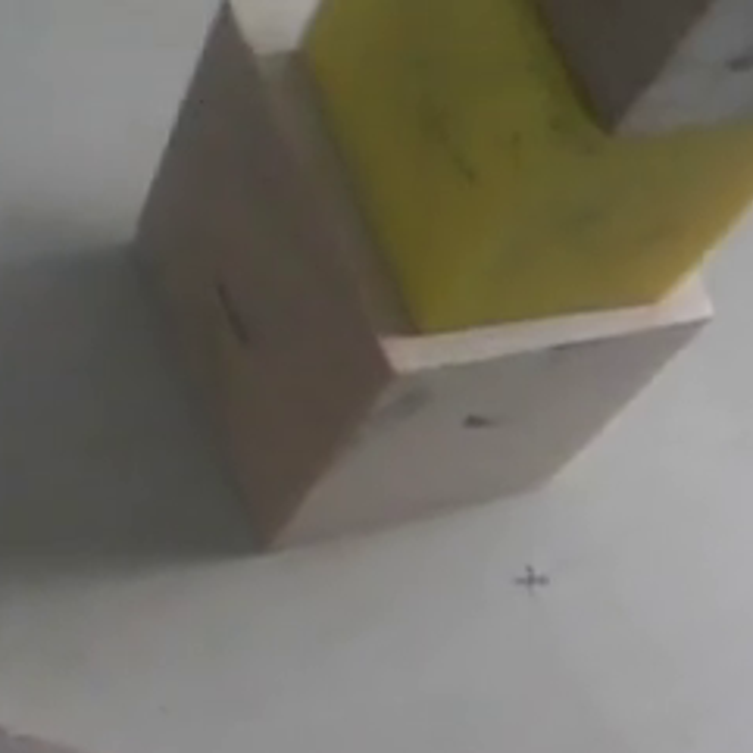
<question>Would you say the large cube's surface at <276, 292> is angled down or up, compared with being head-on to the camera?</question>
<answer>down</answer>
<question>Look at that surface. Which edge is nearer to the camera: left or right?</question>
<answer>right</answer>
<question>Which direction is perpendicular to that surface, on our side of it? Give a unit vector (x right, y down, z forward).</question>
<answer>x=-0.85, y=0.17, z=-0.50</answer>
